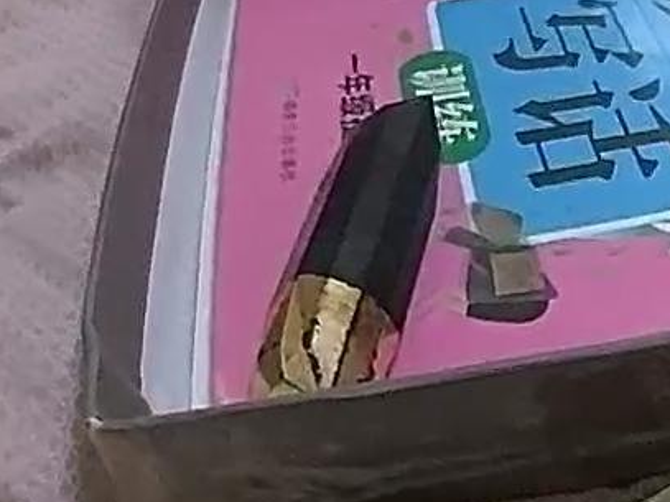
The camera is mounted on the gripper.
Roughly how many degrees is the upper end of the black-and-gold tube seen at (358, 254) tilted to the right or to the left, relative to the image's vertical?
to the right by 18°
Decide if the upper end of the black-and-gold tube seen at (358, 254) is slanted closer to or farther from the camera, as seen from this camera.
farther from the camera
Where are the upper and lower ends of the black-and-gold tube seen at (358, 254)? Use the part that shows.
(413, 97) and (309, 413)
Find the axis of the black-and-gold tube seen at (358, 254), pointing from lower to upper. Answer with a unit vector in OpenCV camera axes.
x=0.24, y=-0.68, z=0.70
